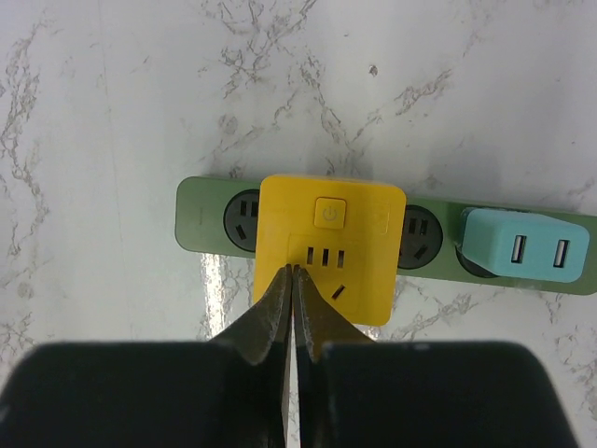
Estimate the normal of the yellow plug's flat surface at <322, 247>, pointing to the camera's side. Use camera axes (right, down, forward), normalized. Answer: (-0.07, 0.06, -1.00)
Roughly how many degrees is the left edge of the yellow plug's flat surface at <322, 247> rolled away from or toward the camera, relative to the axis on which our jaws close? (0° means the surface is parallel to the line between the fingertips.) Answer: away by 5 degrees
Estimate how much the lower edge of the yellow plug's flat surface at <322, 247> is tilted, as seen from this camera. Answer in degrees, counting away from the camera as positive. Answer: 7
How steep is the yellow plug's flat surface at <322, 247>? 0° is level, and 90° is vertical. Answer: 5 degrees
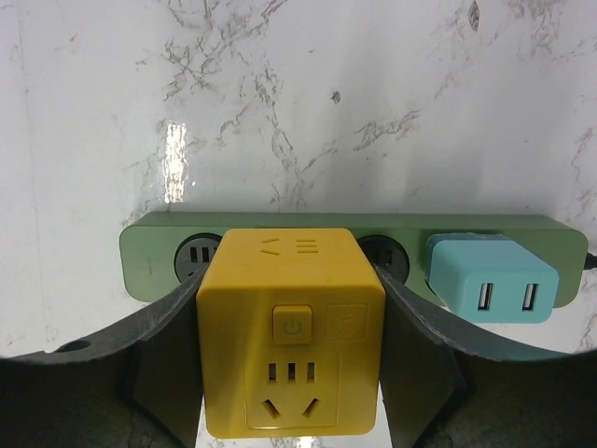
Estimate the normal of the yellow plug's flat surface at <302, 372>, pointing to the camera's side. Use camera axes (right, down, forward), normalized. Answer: (0.05, 0.19, -0.98)
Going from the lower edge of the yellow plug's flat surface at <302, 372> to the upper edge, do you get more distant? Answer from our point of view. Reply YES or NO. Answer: NO
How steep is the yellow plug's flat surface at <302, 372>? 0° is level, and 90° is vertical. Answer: 6 degrees
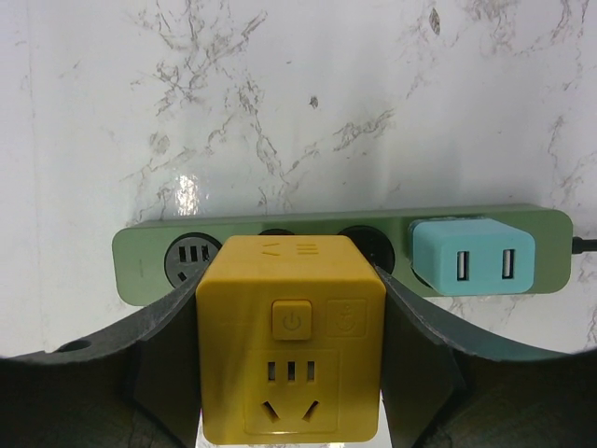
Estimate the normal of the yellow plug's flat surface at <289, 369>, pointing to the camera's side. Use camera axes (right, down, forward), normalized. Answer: (0.05, 0.06, -1.00)
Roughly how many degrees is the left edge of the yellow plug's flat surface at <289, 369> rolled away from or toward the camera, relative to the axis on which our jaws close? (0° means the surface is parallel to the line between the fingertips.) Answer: toward by 3 degrees
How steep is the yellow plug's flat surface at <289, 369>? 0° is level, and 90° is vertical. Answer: 7 degrees
